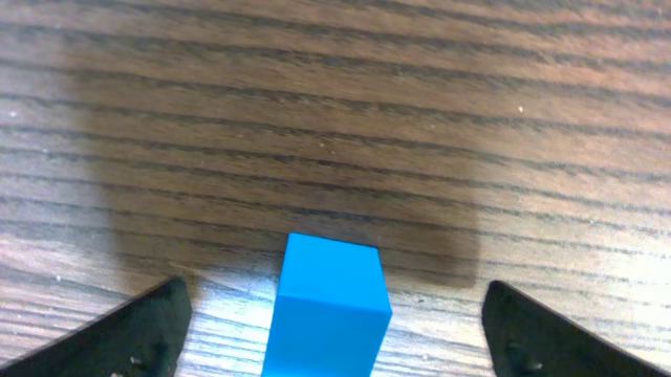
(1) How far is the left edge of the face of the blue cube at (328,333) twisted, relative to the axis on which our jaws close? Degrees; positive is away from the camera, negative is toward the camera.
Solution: 0
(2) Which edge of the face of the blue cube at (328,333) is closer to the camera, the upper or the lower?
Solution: The upper edge.
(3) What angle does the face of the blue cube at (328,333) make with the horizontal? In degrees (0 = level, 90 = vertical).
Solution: 2°.
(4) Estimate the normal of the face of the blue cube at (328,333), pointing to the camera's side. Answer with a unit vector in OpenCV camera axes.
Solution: [0.00, 0.35, -0.94]
